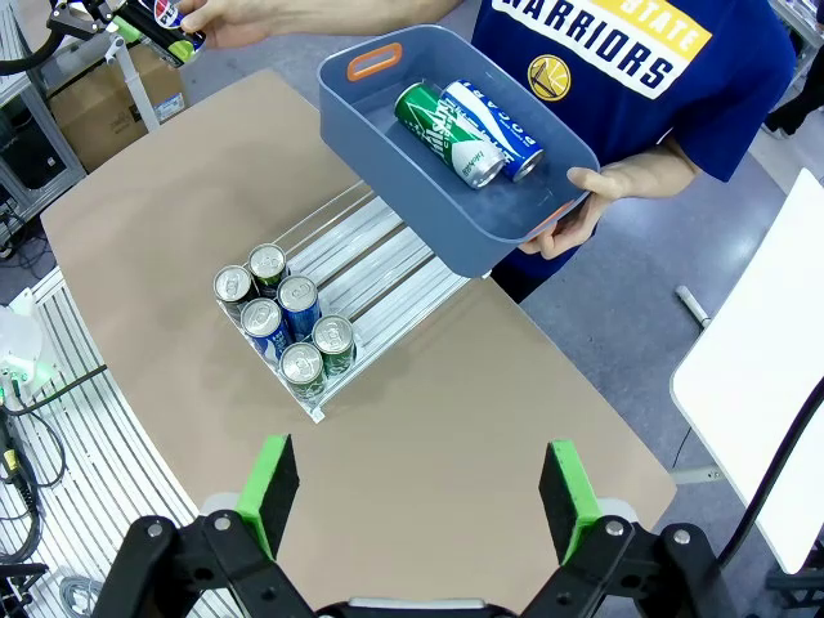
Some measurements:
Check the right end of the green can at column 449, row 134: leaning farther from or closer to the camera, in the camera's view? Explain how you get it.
Ends: right column 496, row 175; left column 401, row 93
Axis, left to right (right, down, forward): [0.67, 0.72, -0.16]
Result: closer
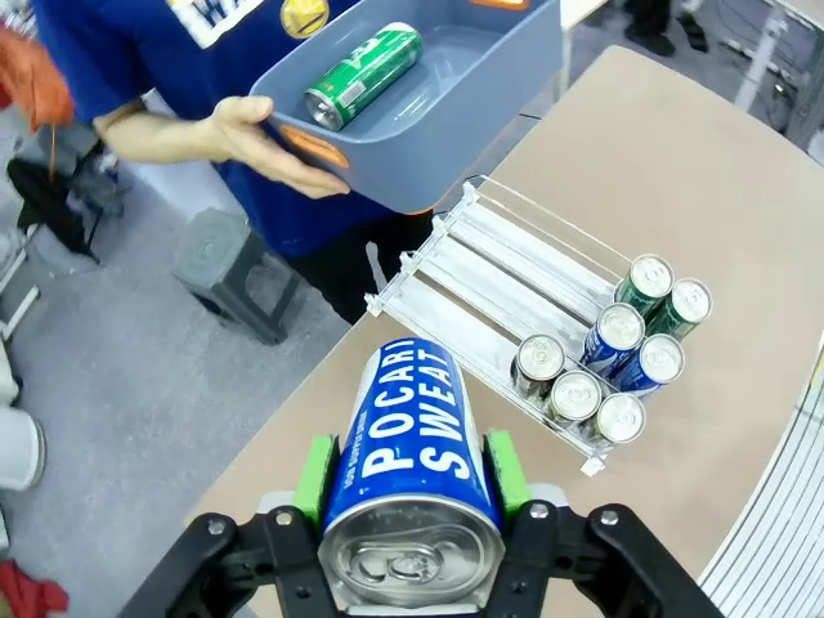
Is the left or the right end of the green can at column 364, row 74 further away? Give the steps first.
Ends: left column 314, row 120; right column 416, row 31
Axis, right to left (right, down, forward): [-0.63, 0.76, -0.16]
Result: right
